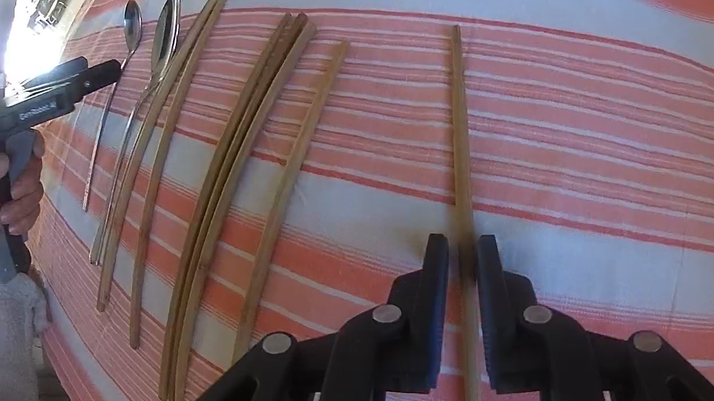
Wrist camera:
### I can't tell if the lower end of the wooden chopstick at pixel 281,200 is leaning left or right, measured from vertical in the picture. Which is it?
left

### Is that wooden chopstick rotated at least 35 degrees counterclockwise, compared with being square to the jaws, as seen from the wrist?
no

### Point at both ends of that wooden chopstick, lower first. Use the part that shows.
239,364 and 347,41

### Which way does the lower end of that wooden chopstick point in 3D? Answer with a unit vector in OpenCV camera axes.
(-0.33, 0.94, -0.02)

